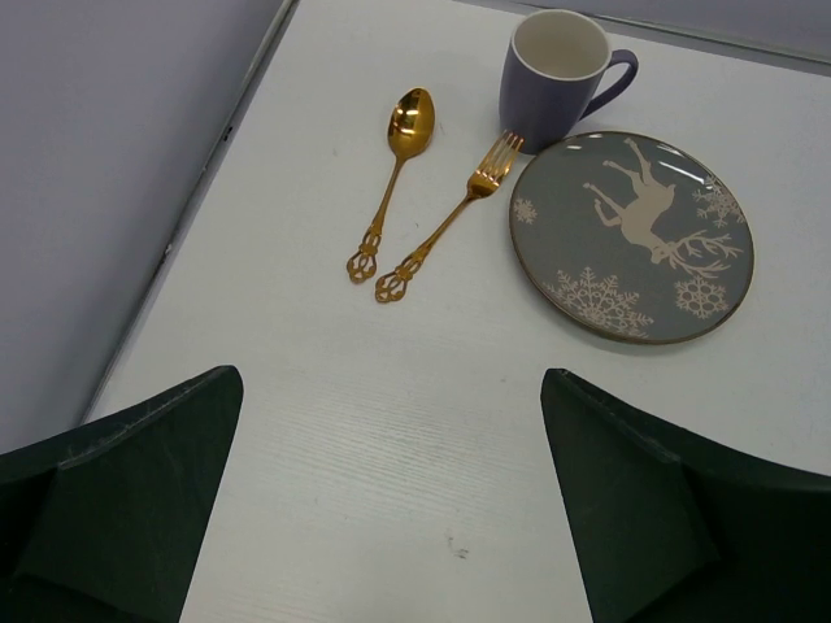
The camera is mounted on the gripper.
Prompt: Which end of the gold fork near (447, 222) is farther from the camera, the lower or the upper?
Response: Upper

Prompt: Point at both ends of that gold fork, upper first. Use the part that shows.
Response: (521, 138) and (379, 302)

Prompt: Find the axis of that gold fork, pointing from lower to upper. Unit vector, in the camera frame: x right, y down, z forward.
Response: [0.61, -0.73, 0.31]

